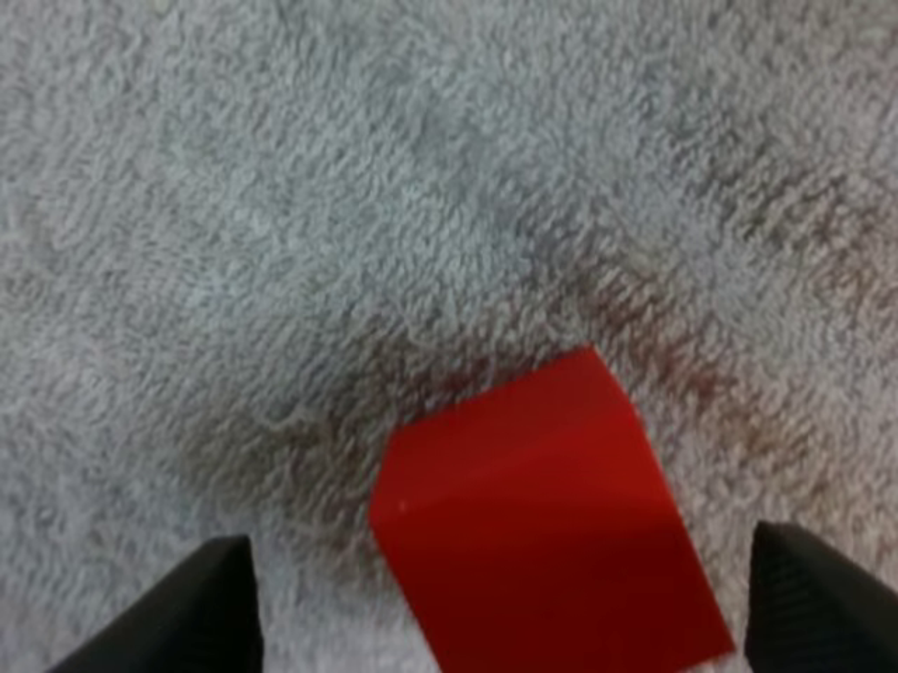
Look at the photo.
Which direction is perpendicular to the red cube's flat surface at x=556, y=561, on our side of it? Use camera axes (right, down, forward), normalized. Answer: [-0.05, 0.22, -0.98]
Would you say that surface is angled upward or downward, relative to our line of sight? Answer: down
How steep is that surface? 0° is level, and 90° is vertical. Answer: 4°
